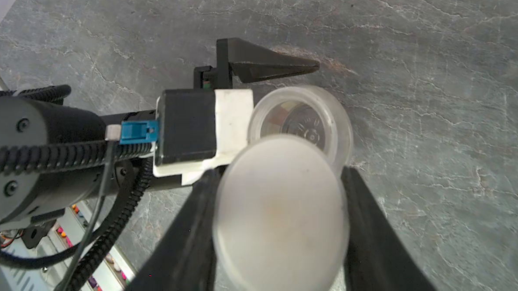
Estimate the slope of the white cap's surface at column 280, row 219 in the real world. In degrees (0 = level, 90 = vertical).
18°
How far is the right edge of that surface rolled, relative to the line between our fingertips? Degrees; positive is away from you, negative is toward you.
-1
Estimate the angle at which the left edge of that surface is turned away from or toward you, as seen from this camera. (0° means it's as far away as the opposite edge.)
0°
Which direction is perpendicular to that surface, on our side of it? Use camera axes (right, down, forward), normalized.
[-0.07, -0.10, -0.99]
